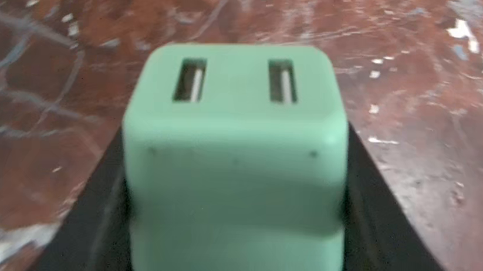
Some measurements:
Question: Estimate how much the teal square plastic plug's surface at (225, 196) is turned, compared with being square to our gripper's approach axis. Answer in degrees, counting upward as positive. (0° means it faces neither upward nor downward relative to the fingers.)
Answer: 13

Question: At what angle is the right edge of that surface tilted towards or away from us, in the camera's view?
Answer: 4° towards.

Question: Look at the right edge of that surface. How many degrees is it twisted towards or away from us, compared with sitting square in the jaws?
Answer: 1° towards.

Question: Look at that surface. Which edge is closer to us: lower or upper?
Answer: Upper.

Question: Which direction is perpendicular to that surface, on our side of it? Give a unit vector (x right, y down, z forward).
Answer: x=-0.02, y=0.65, z=-0.76

